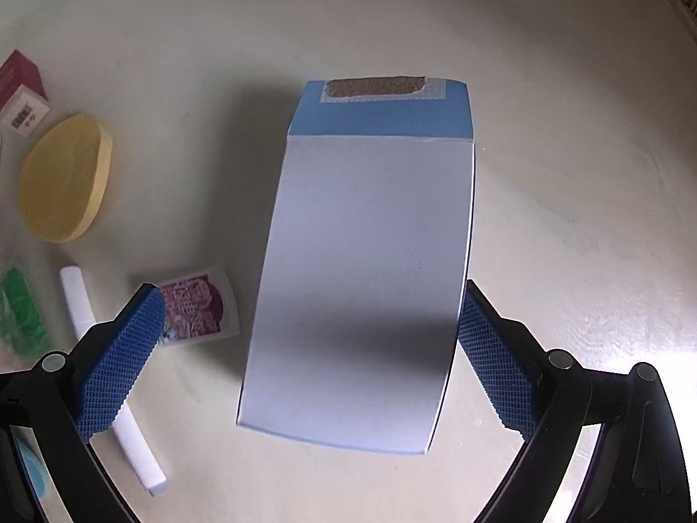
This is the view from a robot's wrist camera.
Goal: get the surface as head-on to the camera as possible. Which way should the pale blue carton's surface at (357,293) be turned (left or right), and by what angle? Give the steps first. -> Normal (right, down, forward): [-0.12, -0.05, -0.99]
Result: Turn it 5 deg right.
